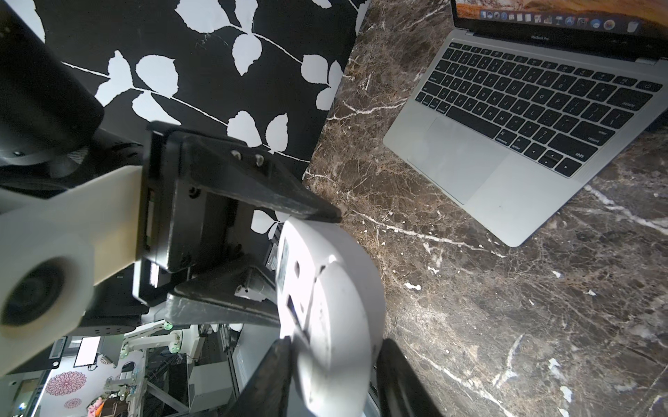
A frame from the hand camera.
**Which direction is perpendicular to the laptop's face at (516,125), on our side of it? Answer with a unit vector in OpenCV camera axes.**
(-0.73, -0.20, -0.65)

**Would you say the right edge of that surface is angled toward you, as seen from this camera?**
Yep

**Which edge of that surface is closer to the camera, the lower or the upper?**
The lower edge

